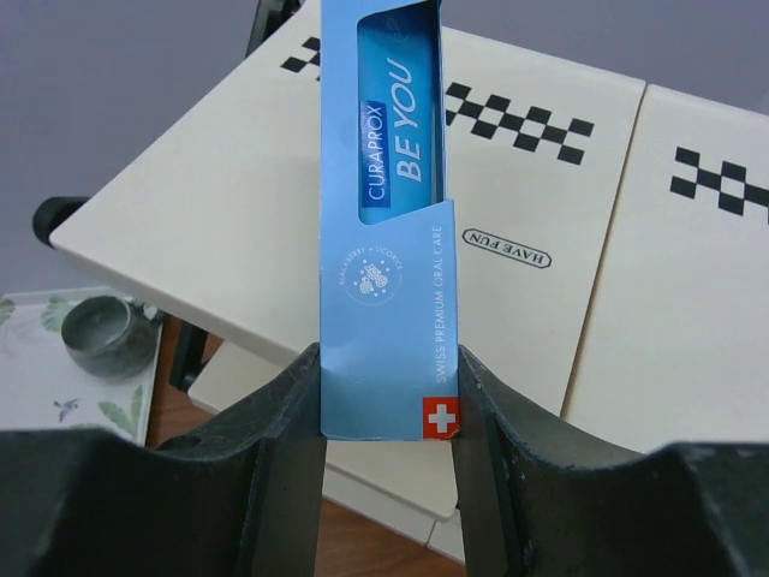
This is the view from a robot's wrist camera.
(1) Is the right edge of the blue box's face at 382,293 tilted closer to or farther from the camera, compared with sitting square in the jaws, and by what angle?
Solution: closer by 2°
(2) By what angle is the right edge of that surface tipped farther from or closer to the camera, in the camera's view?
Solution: closer by 4°
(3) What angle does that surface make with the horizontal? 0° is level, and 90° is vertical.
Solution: 26°
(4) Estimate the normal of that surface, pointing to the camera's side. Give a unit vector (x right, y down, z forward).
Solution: [-0.06, -0.12, -0.99]
